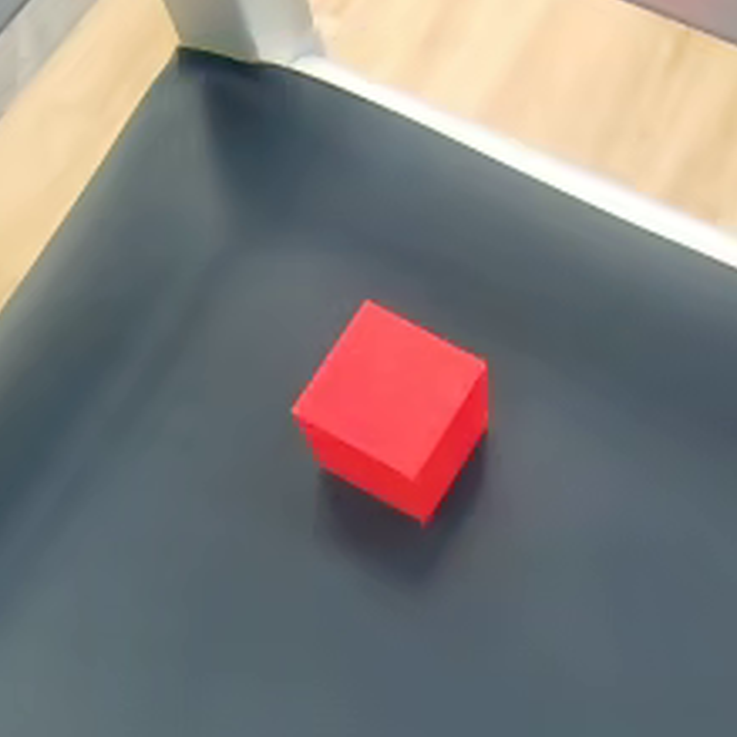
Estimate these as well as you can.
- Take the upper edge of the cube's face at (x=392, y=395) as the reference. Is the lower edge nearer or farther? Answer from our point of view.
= nearer
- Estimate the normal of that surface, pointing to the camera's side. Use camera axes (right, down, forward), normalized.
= (-0.13, -0.41, -0.90)
